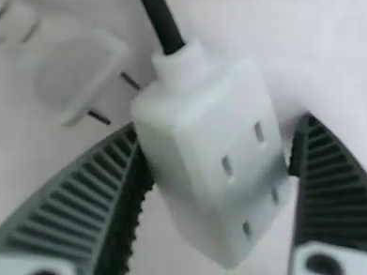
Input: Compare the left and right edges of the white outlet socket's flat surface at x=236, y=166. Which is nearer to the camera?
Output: the left edge
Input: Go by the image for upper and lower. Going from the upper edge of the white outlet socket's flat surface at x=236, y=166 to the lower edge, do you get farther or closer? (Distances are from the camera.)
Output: farther
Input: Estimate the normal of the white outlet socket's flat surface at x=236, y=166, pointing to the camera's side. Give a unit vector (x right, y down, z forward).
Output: [0.59, 0.29, -0.75]
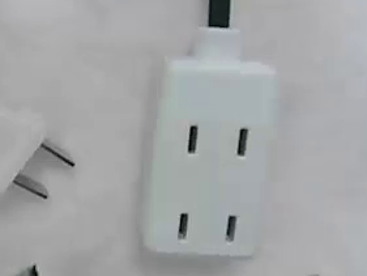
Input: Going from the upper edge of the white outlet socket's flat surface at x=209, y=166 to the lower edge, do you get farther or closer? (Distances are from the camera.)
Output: farther
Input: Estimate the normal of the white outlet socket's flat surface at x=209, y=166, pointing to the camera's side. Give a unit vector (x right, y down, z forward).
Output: [0.12, 0.20, -0.97]
